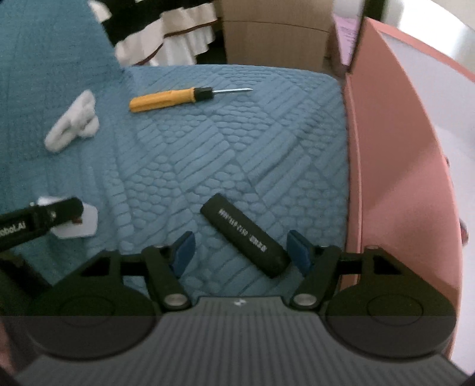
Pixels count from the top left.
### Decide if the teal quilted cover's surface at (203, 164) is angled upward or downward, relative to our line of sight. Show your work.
Normal (right, down, forward): [-0.08, -0.42, -0.90]
Result: upward

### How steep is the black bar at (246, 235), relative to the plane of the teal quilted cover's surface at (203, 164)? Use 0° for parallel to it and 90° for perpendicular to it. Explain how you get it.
Ends: right (285, 270); left (208, 200)
Axis, left to right (right, down, forward): [0.71, 0.61, -0.36]
Other normal: [-0.08, -0.42, -0.90]
Result: 1°

